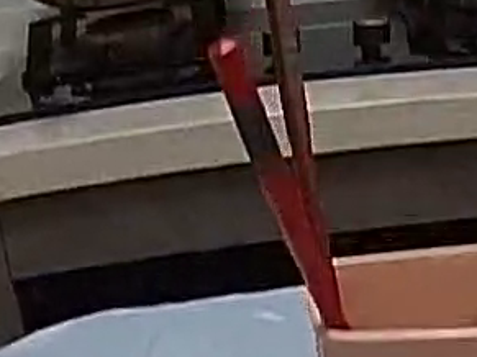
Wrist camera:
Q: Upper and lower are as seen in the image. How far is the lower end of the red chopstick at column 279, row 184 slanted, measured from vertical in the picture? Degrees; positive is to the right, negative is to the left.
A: 24
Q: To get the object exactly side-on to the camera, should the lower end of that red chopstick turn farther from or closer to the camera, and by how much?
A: Turn it closer to the camera by 35°.
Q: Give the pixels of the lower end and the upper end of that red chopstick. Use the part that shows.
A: column 344, row 328 and column 218, row 39
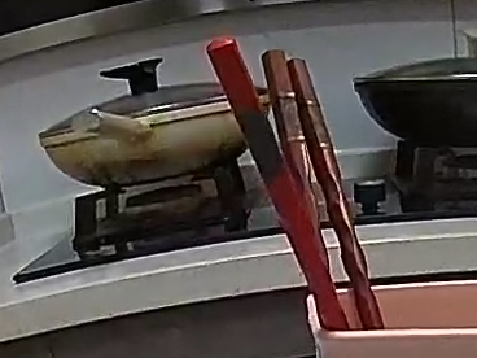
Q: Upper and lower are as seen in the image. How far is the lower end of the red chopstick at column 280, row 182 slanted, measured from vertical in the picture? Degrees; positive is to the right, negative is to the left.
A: 24
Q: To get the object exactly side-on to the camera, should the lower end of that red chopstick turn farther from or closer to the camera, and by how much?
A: Turn it closer to the camera by 25°.
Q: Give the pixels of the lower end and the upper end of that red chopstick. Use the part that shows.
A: column 343, row 330 and column 215, row 38
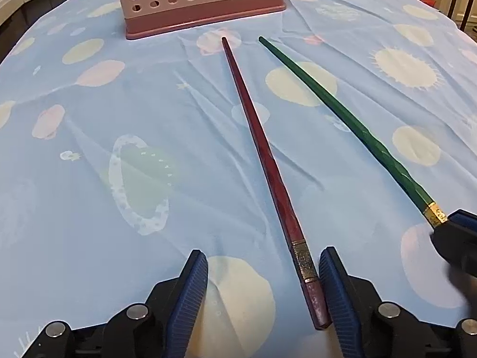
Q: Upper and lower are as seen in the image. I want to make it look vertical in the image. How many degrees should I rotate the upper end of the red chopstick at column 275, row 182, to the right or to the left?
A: Turn it to the right by 19°.
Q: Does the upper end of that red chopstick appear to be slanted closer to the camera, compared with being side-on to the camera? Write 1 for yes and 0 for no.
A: 0
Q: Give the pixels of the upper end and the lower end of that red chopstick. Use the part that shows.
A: column 222, row 37 and column 325, row 329
